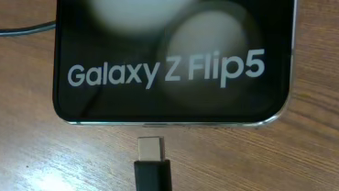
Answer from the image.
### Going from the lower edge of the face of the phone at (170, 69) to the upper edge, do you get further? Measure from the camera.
Yes

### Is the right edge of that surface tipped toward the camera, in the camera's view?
Yes

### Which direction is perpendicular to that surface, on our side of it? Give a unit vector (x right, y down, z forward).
[-0.35, -0.21, -0.91]

